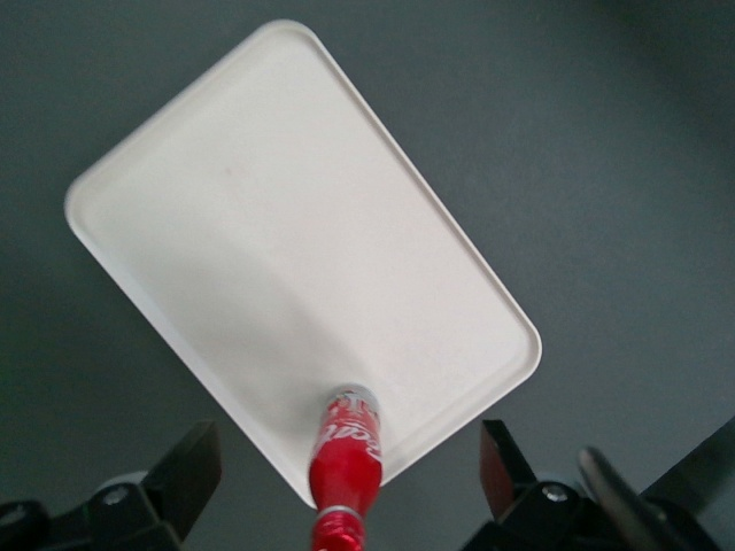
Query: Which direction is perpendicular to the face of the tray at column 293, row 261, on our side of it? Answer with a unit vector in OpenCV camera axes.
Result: [0.03, 0.09, -1.00]
